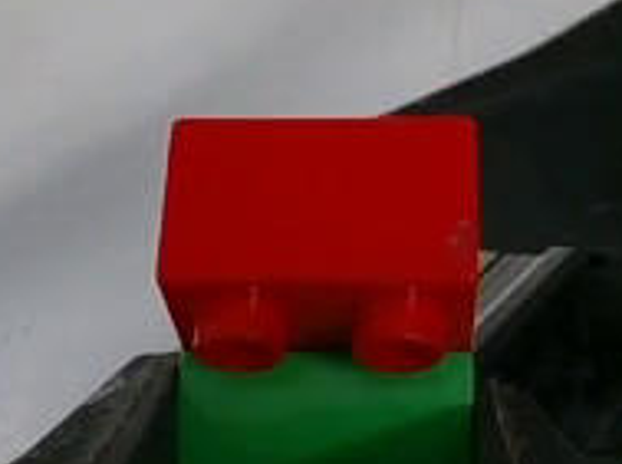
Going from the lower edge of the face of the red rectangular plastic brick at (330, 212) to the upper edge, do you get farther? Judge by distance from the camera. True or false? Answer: true
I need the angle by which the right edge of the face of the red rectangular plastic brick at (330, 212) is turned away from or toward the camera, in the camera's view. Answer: toward the camera by 3°
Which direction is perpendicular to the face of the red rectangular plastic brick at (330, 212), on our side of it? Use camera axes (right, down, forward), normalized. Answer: (-0.06, -0.46, -0.88)
